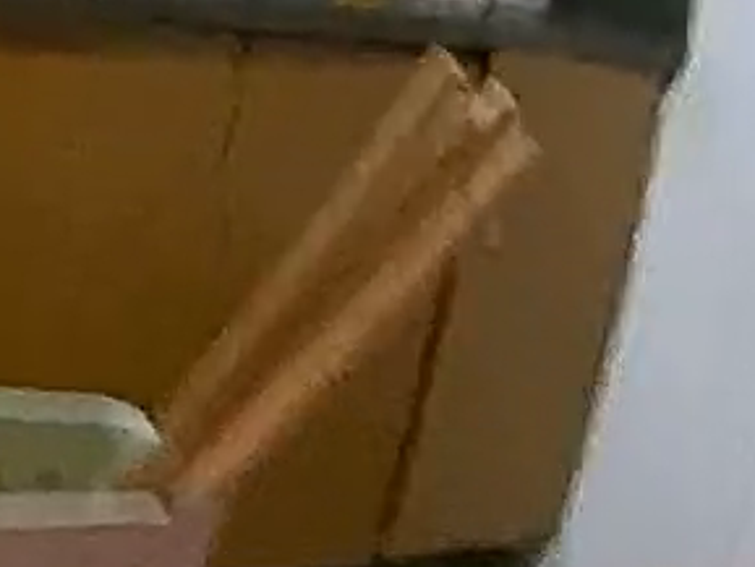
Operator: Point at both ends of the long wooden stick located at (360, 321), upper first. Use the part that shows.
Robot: (533, 129) and (177, 505)
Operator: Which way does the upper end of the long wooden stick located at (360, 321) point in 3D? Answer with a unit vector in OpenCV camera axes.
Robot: [0.70, -0.70, -0.16]
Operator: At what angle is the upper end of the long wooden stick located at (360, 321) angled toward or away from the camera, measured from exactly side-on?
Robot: 11° toward
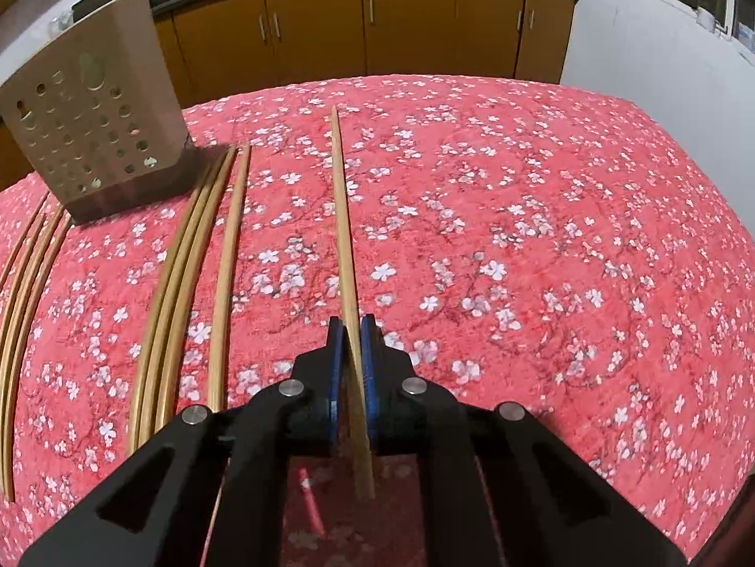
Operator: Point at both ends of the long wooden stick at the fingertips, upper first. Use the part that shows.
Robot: (334, 105) and (365, 499)
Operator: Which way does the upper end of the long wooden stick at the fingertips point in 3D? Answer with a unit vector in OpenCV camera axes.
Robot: [-0.12, -0.84, 0.54]
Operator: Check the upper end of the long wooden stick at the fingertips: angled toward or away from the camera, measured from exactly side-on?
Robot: away
